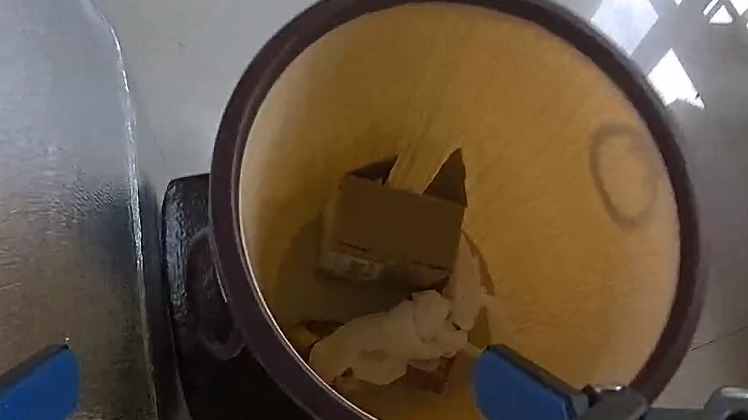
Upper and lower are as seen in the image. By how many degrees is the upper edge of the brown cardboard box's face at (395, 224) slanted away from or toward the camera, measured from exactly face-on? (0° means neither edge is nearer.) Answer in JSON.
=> {"direction": "away", "degrees": 8}
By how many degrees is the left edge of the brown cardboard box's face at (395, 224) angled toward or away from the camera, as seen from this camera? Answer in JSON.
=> {"direction": "toward", "degrees": 13}
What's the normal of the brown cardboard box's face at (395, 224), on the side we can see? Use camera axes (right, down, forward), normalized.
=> x=0.19, y=-0.16, z=-0.97
